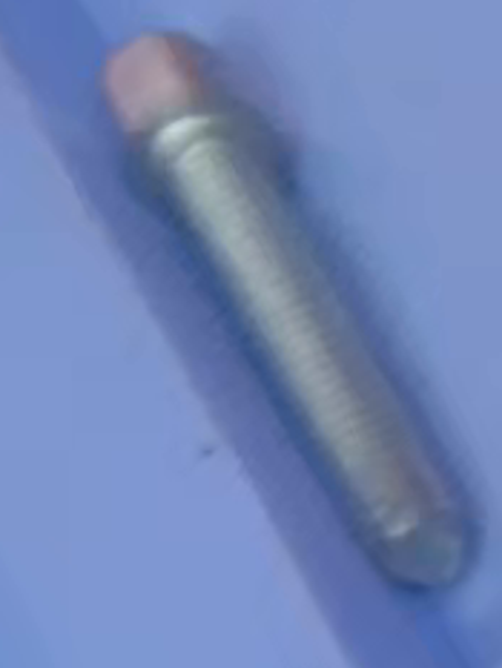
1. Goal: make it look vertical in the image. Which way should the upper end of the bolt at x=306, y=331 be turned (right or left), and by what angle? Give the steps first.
Ends: upper x=138, y=40; lower x=451, y=584
Result: Turn it 30 deg right
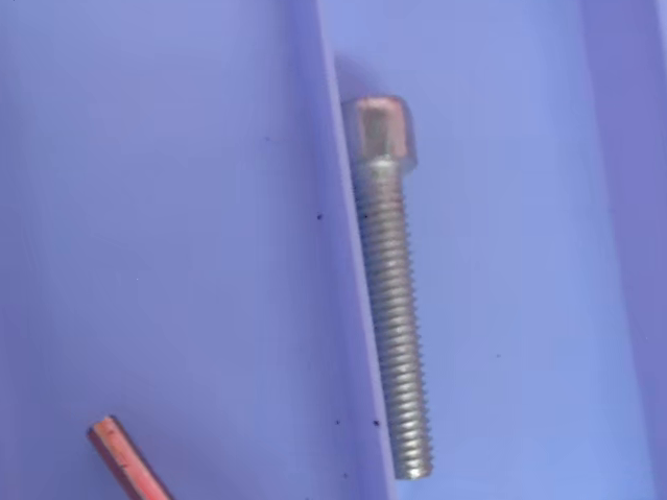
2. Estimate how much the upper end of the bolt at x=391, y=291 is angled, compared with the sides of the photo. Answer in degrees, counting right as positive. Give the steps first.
Ends: upper x=371, y=96; lower x=410, y=479
Result: -6
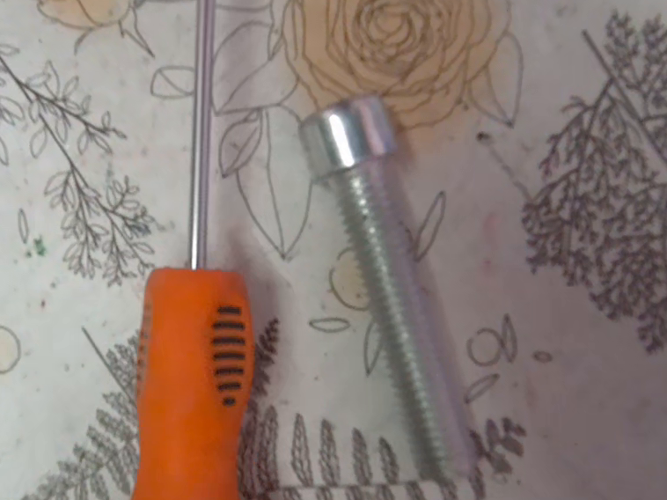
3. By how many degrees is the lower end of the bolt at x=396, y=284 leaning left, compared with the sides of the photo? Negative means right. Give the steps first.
Ends: lower x=458, y=478; upper x=338, y=102
Result: -18
